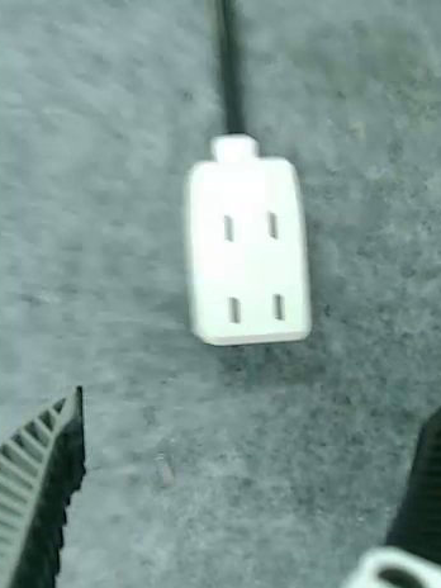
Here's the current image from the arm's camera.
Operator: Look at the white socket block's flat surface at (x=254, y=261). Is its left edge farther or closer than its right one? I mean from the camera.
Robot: Closer
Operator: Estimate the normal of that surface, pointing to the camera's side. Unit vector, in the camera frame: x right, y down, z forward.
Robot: x=0.14, y=0.02, z=-0.99
